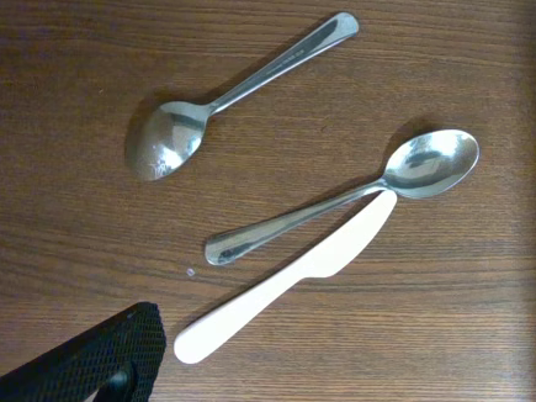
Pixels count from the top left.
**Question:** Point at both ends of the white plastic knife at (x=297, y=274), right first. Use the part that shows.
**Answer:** (x=402, y=204) and (x=175, y=354)

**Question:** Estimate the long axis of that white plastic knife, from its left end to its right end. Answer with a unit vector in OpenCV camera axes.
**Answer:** x=0.83, y=-0.54, z=-0.12

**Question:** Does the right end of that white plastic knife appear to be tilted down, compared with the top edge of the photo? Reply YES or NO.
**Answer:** NO

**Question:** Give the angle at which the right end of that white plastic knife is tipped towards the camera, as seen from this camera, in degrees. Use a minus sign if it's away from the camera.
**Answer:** 10

